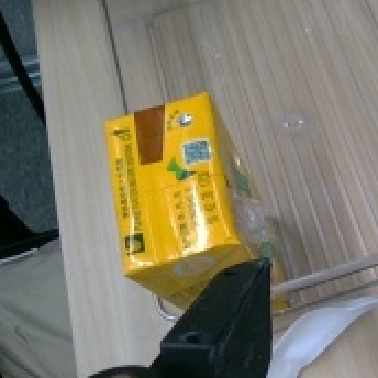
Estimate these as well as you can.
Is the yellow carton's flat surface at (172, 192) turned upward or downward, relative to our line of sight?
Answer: up
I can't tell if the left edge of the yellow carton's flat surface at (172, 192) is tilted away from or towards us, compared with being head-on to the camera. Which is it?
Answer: away
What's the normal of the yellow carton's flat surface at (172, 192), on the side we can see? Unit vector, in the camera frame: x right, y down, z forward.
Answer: x=-0.35, y=-0.44, z=-0.82
